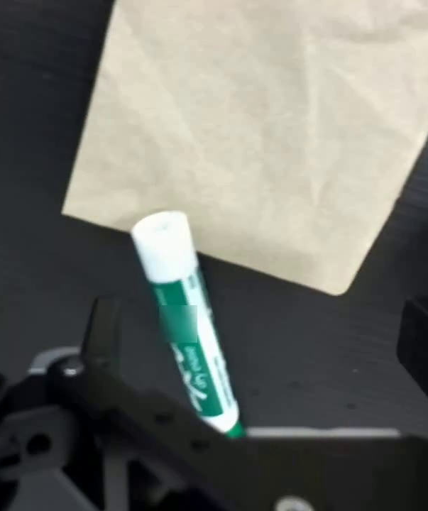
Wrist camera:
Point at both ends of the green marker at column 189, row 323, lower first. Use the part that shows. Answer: column 225, row 440 and column 155, row 213
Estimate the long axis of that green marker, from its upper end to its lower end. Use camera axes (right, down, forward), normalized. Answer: x=0.23, y=0.86, z=0.46
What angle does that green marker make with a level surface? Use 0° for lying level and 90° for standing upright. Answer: 2°.
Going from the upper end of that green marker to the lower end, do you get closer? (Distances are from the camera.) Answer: No.
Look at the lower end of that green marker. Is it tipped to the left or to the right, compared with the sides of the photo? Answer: Right.
